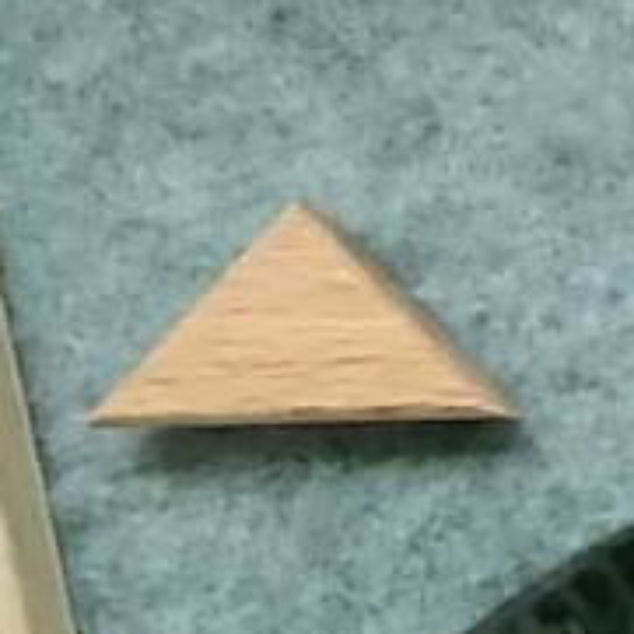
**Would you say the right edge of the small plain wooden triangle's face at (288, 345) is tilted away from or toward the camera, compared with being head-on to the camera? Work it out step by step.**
Normal (right, down, forward): (-0.41, -0.12, -0.90)
Result: Toward.

